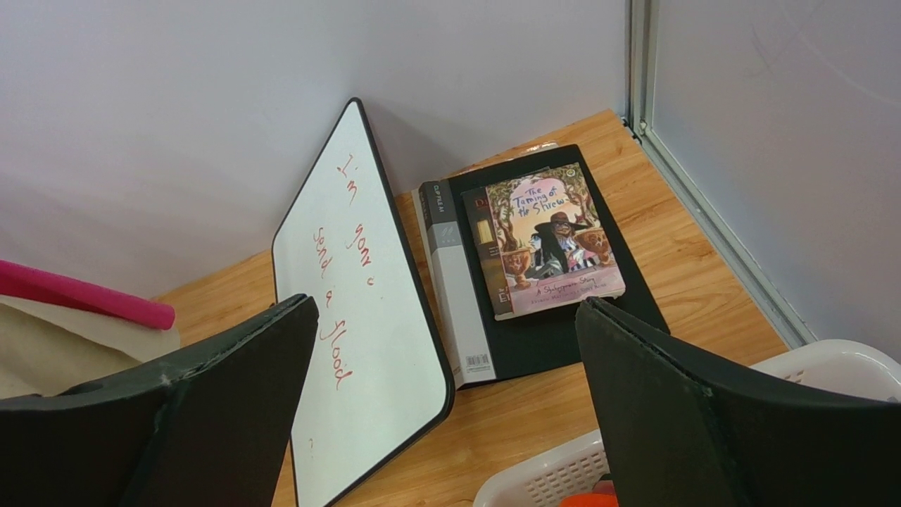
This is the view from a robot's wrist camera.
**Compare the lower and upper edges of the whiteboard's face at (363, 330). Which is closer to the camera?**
the lower edge

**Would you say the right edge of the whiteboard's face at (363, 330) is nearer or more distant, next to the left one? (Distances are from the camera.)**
nearer

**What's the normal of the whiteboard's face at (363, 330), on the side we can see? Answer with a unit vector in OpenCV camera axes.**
x=-0.77, y=-0.17, z=-0.62

